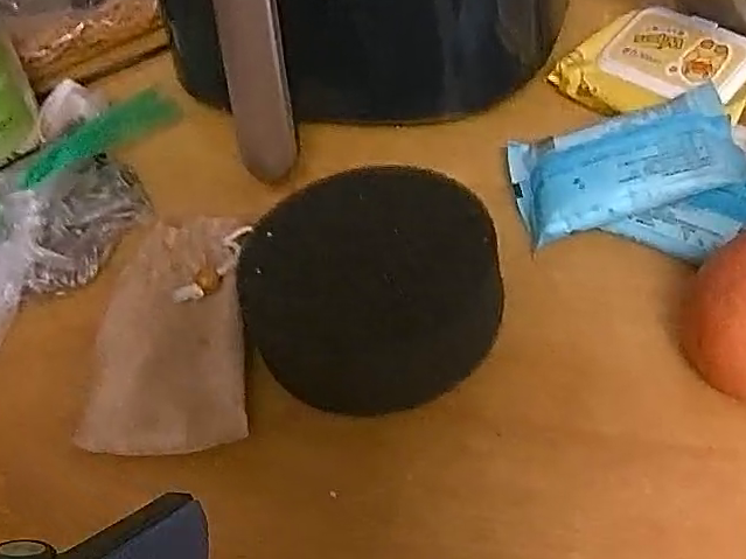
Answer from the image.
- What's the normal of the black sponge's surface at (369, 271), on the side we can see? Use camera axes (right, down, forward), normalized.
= x=-0.18, y=-0.62, z=-0.76
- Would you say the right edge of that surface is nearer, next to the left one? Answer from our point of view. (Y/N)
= Y
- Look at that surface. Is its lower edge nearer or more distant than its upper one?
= nearer
